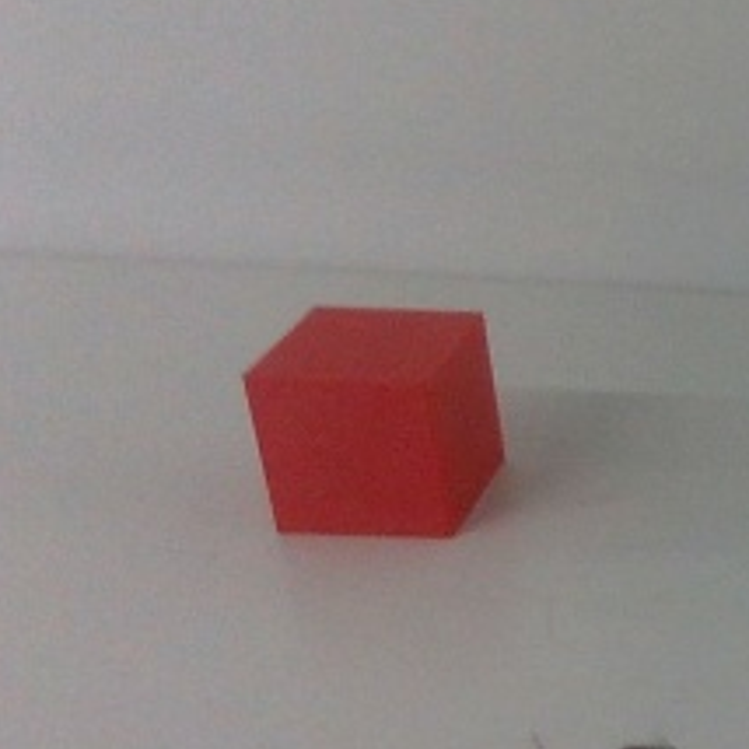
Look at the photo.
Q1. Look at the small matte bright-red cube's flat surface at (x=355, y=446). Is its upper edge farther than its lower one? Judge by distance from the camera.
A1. No.

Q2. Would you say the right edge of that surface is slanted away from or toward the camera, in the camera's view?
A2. Toward the camera.

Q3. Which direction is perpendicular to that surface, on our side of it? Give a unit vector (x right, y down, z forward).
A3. (-0.29, 0.44, -0.85)

